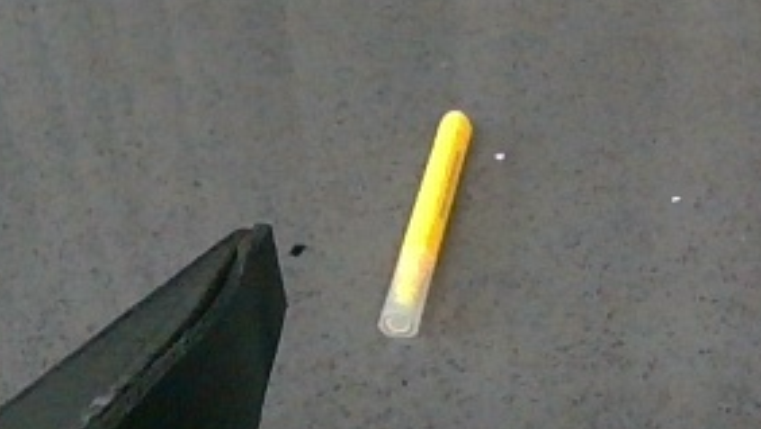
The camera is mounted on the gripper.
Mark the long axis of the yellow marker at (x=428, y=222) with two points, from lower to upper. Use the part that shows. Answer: (x=395, y=338) and (x=459, y=111)
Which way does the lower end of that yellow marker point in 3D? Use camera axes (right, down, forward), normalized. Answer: x=-0.22, y=0.70, z=-0.68
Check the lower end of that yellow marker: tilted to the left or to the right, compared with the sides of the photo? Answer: Left.
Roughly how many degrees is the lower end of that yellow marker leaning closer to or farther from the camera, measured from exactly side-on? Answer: 44° closer.
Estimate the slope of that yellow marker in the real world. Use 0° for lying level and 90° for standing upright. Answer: 4°.
